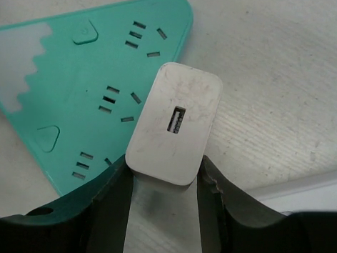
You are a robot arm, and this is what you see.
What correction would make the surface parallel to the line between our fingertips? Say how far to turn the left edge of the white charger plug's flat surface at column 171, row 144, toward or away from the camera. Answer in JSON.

{"turn": "away", "degrees": 2}

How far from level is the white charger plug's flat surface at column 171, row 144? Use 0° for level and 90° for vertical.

15°.

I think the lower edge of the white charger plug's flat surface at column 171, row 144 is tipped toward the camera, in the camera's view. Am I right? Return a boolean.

True

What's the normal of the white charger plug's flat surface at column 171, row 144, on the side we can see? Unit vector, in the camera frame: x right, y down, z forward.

[0.00, -0.31, -0.95]

